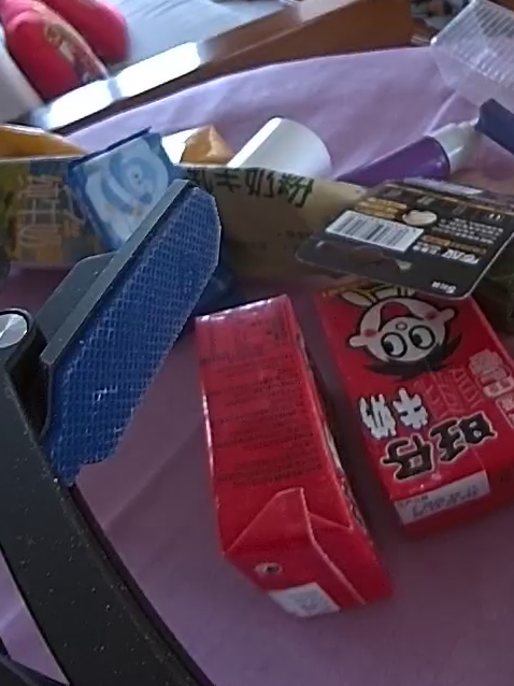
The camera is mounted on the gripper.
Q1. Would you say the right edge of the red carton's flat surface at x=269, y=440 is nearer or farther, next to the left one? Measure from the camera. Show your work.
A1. Normal (right, down, forward): (-0.27, -0.68, -0.68)
Result: nearer

